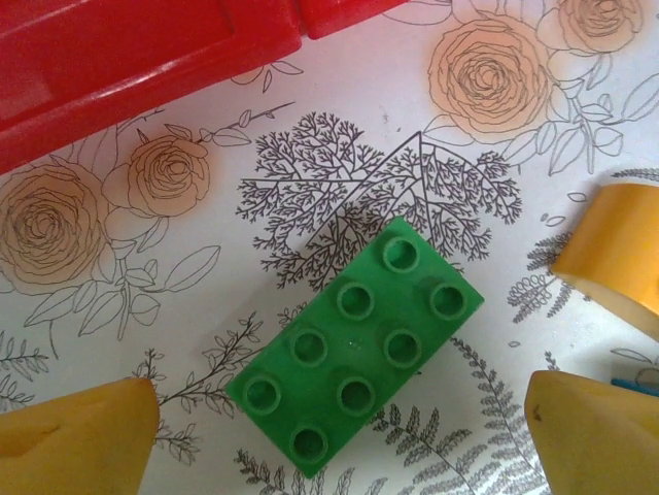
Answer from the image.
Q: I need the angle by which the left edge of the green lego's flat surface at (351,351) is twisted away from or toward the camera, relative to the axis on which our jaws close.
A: toward the camera by 1 degree
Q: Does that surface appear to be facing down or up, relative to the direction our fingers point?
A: up
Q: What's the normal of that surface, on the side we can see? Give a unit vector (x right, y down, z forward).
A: x=-0.01, y=-0.09, z=-1.00
